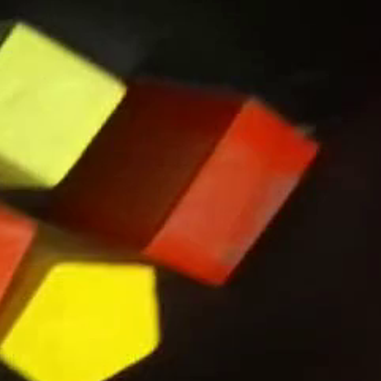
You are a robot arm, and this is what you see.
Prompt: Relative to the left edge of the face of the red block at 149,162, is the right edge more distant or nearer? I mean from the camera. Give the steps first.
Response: Normal (right, down, forward): [-0.64, -0.36, -0.68]
Result: nearer

